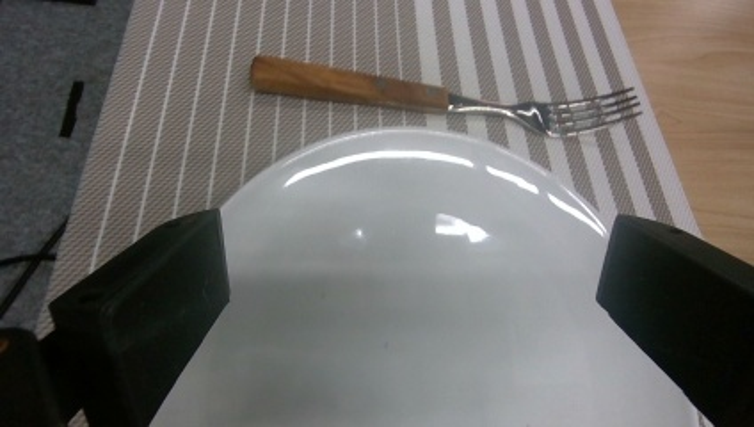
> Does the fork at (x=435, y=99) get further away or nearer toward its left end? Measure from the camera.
Nearer
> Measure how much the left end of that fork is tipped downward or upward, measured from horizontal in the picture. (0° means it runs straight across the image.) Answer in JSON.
{"direction": "up", "degrees": 9}
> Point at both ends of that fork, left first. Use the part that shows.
(x=251, y=72) and (x=635, y=129)
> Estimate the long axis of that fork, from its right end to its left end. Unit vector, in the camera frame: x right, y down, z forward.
x=-0.97, y=-0.06, z=-0.25
